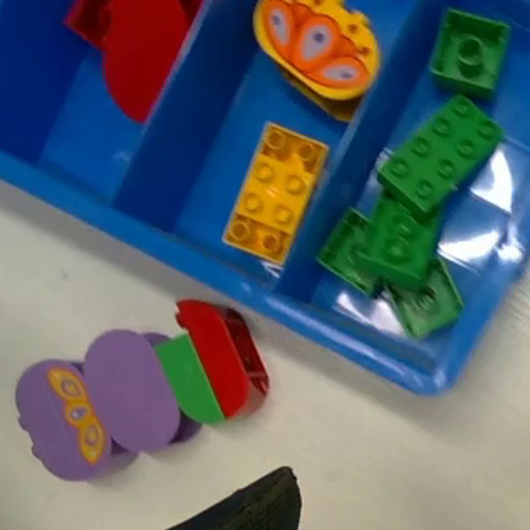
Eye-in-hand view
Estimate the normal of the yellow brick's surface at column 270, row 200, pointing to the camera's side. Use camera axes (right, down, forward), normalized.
(-0.29, -0.15, -0.95)
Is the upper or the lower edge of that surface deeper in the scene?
The upper edge
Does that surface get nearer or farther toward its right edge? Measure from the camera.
Nearer
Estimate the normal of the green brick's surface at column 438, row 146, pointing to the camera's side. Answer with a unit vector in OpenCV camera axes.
(-0.07, -0.36, -0.93)
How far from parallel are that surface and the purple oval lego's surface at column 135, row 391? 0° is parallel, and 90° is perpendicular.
19 deg
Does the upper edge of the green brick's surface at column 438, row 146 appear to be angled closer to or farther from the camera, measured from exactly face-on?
Farther from the camera
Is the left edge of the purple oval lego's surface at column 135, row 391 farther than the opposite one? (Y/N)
Y
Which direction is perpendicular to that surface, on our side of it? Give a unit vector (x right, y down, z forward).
(-0.30, -0.14, -0.94)
